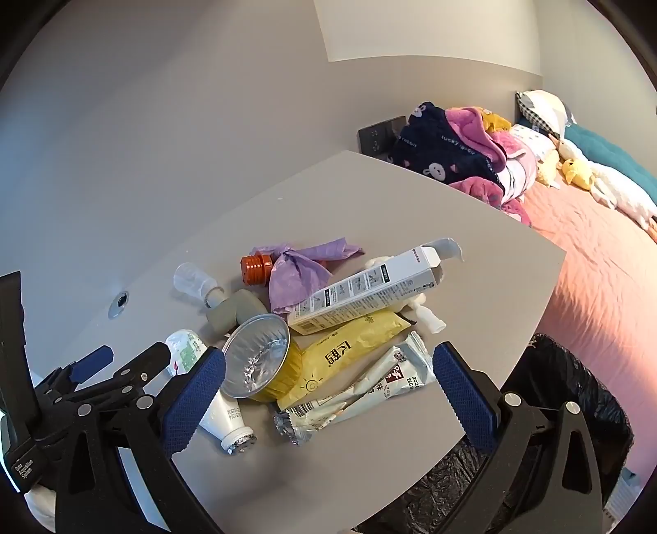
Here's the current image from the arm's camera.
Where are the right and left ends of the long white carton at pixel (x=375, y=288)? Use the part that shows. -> (x=460, y=248) and (x=288, y=325)
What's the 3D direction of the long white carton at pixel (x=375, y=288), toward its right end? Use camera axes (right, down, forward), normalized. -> (0.84, -0.42, -0.33)
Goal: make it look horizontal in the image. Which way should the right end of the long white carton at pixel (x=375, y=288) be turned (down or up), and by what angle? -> Turn it down by 24°.
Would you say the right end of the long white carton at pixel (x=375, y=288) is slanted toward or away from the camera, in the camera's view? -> Toward.
